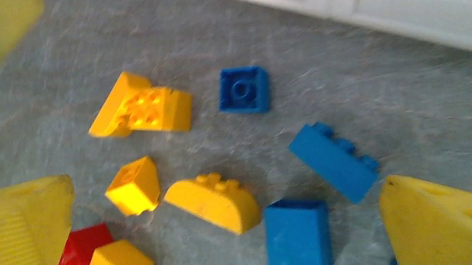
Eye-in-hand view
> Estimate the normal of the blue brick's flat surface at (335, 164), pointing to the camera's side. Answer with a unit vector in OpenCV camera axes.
x=-0.44, y=-0.06, z=-0.90
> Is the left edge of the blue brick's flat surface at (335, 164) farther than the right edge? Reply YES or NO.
YES
